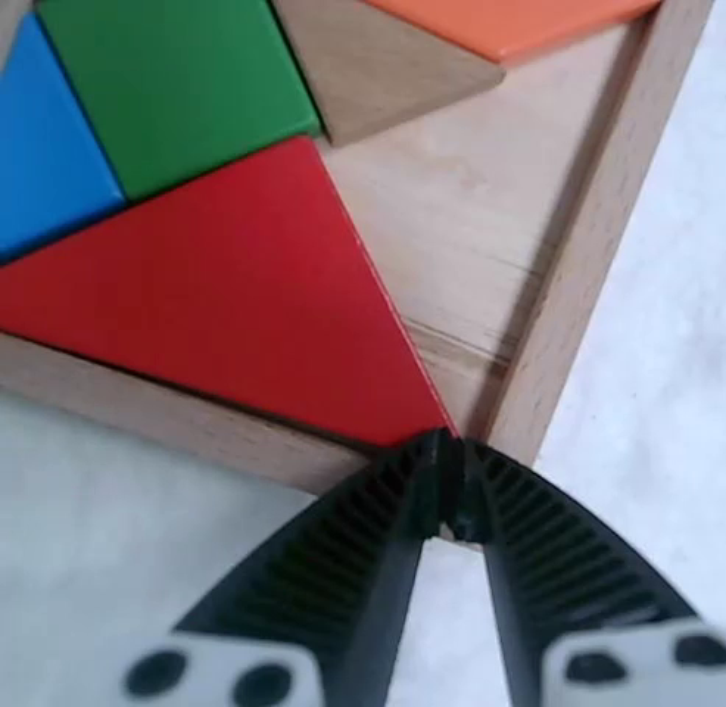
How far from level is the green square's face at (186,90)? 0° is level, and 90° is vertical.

3°

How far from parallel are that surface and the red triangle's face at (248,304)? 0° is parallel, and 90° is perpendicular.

2°

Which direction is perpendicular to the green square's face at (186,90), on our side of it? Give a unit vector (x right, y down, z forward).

[-0.02, 0.05, -1.00]

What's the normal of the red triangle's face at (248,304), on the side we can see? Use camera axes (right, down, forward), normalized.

[-0.04, 0.02, -1.00]

